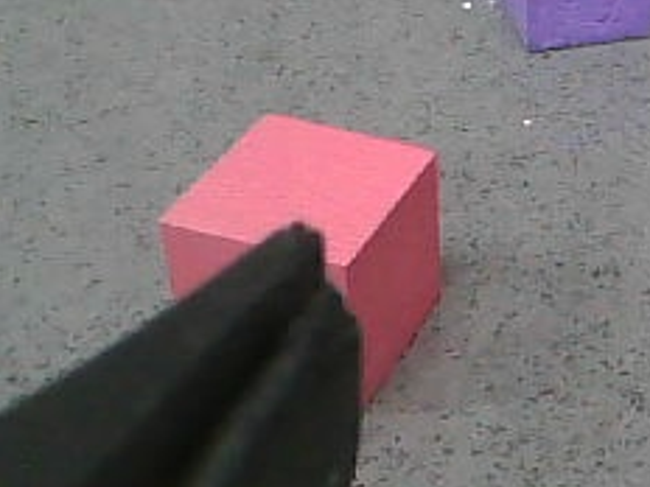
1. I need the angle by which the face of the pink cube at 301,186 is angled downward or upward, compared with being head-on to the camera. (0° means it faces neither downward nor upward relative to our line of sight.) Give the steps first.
Normal (right, down, forward): x=-0.09, y=-0.77, z=-0.63
Result: Upward by 53 deg
